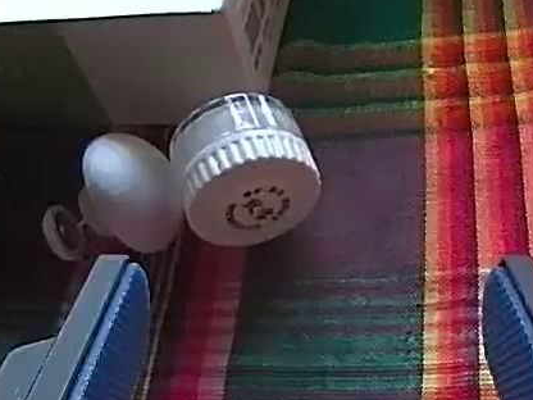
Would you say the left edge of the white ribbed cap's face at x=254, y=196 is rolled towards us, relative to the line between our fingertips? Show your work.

Normal (right, down, forward): [0.25, 0.73, -0.64]
Line between the fingertips: [1.00, 0.01, -0.05]
Result: Yes

